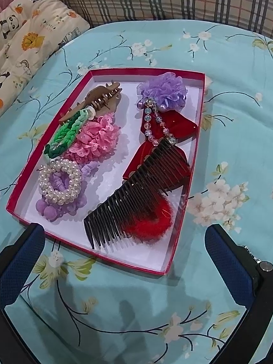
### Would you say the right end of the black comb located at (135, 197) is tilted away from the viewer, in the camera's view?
No

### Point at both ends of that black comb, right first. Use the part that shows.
(181, 150) and (87, 243)

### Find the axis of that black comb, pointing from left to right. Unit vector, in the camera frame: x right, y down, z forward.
(0.69, -0.70, -0.18)

